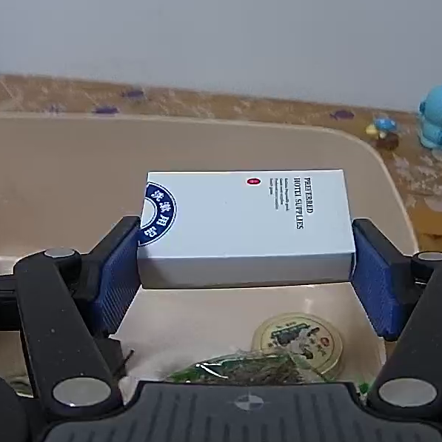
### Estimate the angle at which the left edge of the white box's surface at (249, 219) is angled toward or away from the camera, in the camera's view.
away by 1 degree

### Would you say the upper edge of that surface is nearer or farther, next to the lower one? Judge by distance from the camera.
farther

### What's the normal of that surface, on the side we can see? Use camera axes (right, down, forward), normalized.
x=-0.05, y=-0.60, z=-0.80

